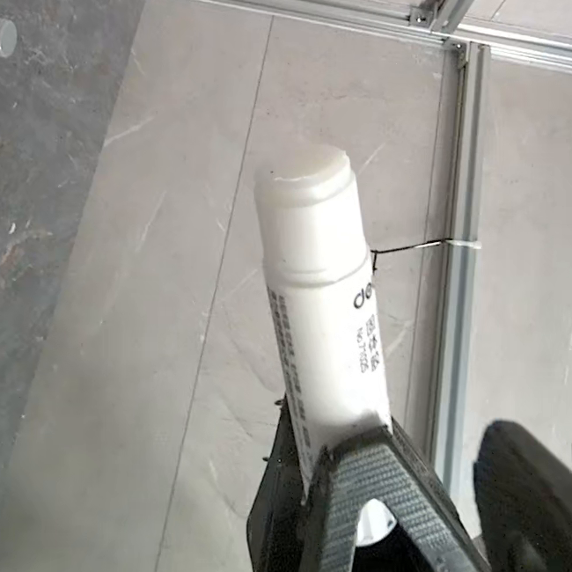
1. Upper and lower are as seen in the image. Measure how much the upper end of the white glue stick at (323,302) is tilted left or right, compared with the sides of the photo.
8° left
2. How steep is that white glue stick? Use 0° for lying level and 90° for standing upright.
19°
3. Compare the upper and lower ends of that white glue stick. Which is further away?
Lower
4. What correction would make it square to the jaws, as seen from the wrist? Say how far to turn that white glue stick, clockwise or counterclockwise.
Turn it 11° clockwise
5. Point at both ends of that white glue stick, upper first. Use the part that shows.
(301,147) and (349,481)
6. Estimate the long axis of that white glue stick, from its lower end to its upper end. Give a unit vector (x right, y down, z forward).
[-0.14, -0.85, -0.51]
